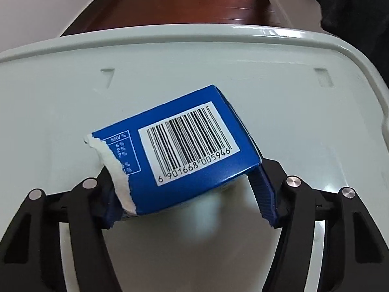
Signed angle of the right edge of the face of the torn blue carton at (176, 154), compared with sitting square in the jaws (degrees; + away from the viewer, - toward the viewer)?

0

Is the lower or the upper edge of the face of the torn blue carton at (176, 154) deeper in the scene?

Upper

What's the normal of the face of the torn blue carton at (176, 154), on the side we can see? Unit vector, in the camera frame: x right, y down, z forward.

(0.01, -0.33, -0.94)

